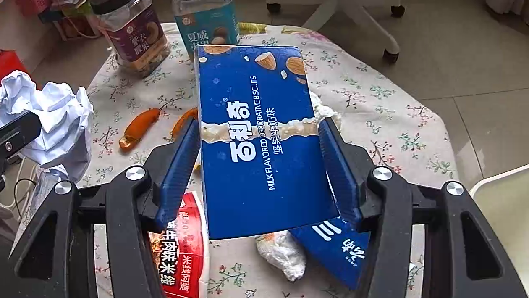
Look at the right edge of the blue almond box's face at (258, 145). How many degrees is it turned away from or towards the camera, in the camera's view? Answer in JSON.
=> {"direction": "away", "degrees": 8}
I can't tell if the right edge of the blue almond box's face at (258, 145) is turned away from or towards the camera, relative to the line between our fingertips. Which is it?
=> away
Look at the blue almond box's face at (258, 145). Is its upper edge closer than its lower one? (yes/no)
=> no
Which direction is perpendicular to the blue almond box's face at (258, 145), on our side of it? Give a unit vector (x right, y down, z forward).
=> x=0.16, y=-0.25, z=-0.96
